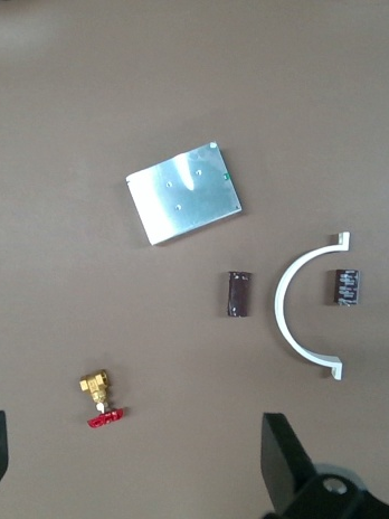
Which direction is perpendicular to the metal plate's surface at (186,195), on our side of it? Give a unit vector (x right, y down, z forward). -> [-0.01, 0.00, -1.00]
